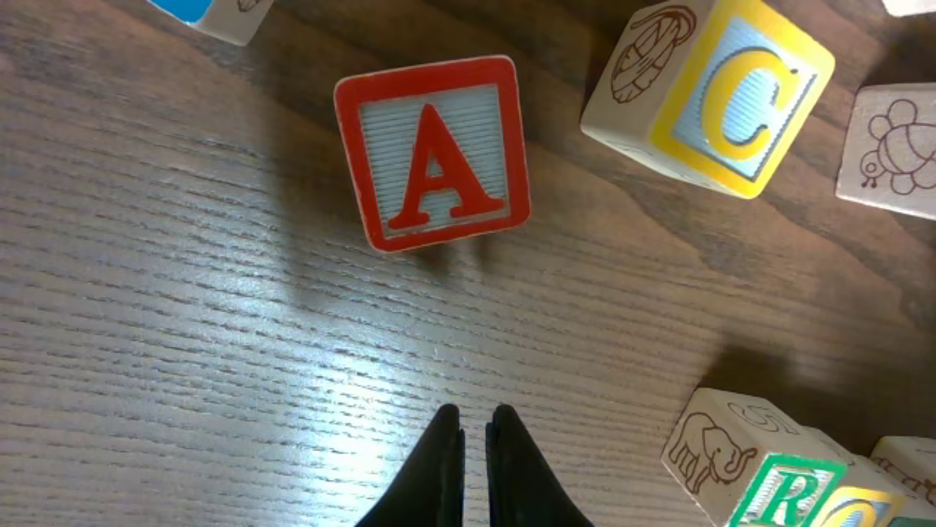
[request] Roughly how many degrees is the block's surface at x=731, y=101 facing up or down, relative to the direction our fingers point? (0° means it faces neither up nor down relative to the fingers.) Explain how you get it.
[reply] Normal (right, down, forward): x=0.19, y=0.34, z=-0.92
Fingers: x=0.01, y=-0.44, z=0.90
Result: 6 degrees up.
